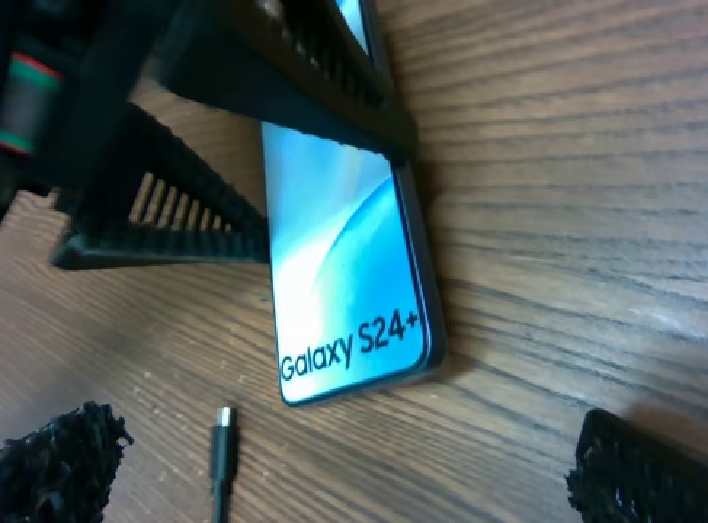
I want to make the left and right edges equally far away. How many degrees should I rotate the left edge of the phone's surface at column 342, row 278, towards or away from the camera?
turn it 45 deg towards the camera
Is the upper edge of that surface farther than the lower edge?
yes
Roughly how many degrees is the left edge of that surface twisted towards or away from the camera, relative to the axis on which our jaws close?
43 deg away from the camera
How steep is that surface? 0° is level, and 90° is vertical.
10 deg
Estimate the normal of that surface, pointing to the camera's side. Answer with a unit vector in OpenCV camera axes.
[-0.68, -0.19, -0.70]
